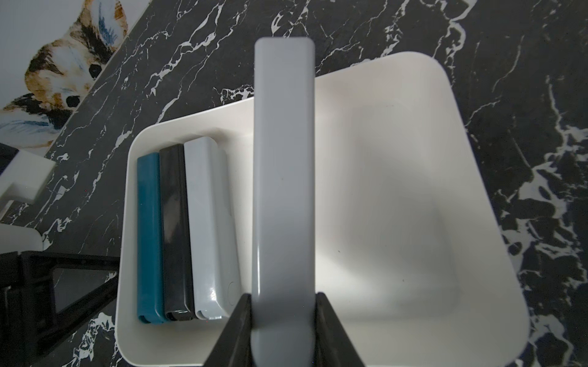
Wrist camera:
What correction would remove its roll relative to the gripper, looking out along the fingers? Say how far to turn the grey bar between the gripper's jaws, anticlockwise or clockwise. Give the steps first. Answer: Ends: upper (284, 37); lower (284, 366)
Axis, lower to upper (right, down, forward): [0.00, -0.99, 0.12]
Fingers: [-0.02, -0.44, 0.90]
Result: turn it clockwise by 1 deg
